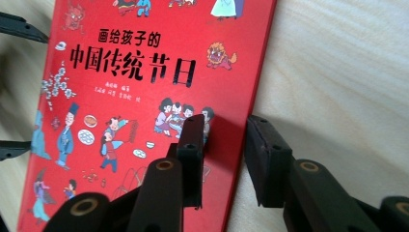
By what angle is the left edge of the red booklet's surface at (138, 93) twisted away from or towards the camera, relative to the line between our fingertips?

22° away from the camera

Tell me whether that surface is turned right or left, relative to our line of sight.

left

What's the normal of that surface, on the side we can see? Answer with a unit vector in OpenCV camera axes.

x=-0.37, y=-0.02, z=-0.93

